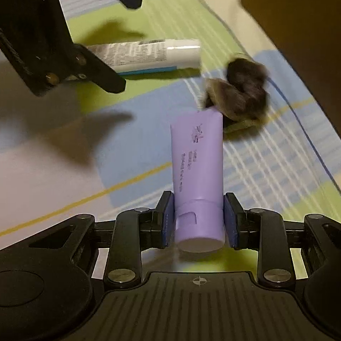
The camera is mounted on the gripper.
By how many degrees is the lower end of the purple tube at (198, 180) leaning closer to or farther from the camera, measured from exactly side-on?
33 degrees closer
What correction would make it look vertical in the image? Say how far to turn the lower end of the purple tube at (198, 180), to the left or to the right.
turn it 3 degrees left
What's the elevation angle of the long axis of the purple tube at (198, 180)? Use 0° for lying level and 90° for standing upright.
14 degrees
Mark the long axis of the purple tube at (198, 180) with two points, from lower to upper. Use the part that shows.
(201, 252) and (194, 107)
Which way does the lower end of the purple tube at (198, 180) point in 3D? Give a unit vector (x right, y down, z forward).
(-0.02, 0.84, -0.54)
